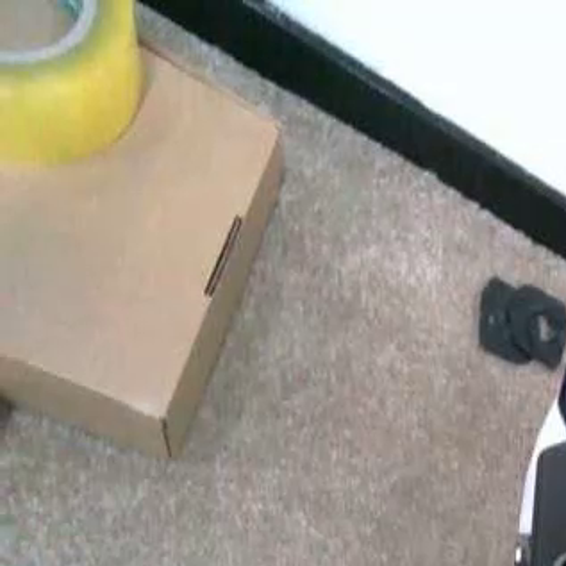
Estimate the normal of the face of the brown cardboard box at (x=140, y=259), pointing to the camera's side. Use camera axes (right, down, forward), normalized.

(0.11, -0.49, -0.86)

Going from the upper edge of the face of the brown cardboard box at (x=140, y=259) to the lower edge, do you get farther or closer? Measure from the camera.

closer

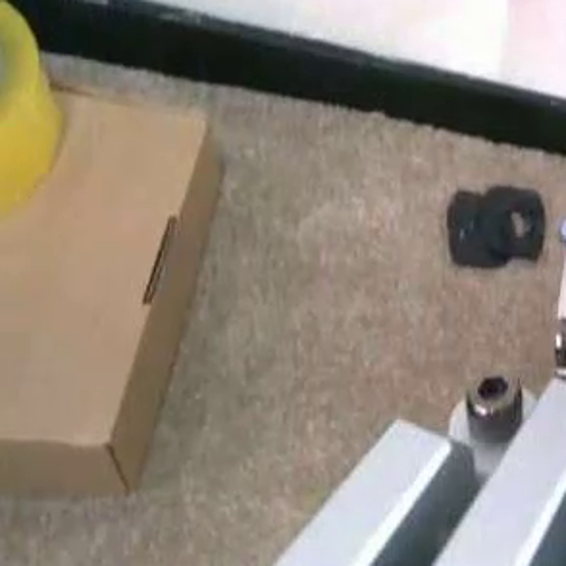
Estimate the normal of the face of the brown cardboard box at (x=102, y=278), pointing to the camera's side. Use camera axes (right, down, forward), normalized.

(-0.03, -0.52, -0.86)

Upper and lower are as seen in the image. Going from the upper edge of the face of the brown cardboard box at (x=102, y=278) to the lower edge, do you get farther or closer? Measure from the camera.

closer

